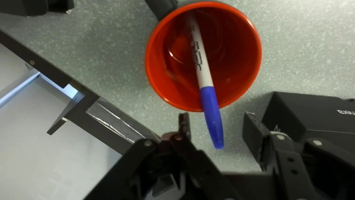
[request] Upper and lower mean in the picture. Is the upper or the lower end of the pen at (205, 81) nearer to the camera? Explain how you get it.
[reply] Ends: lower (219, 148); upper (190, 11)
Axis, upper to lower (right, down, forward): (0.14, 0.93, -0.33)
Result: lower
